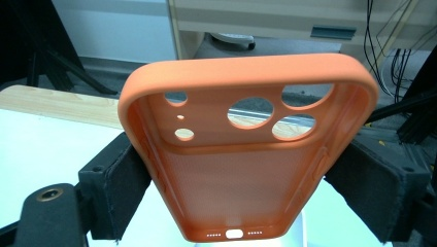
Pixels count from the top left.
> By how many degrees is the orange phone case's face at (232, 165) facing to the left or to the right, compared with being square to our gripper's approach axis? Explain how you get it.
Normal (right, down, forward): (0.02, 0.71, -0.71)
Fingers: (-0.01, -0.31, 0.95)
Result: 1 degree right
